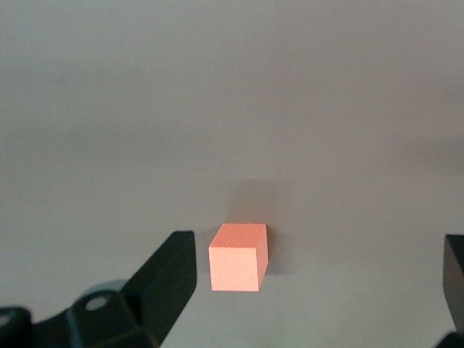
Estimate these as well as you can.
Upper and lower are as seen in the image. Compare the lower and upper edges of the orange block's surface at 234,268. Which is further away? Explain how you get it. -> Normal (right, down, forward): [-0.26, 0.37, -0.89]
Result: Lower
